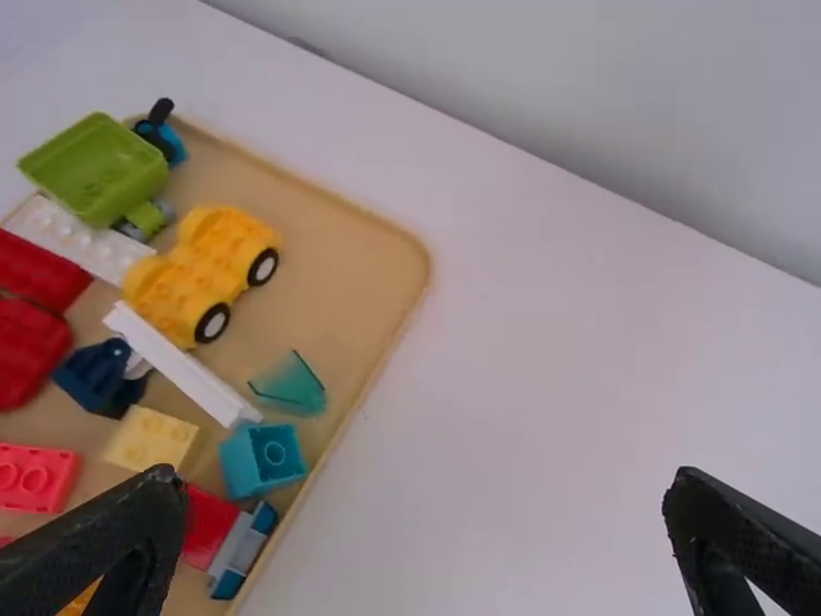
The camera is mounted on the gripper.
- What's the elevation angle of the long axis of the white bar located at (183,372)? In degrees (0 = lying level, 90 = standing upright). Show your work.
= Ends: right (253,429); left (108,310)
Axis, left to right (right, down, forward): [0.80, 0.57, -0.17]
Up: [0.08, -0.44, -0.89]
Result: 2 degrees
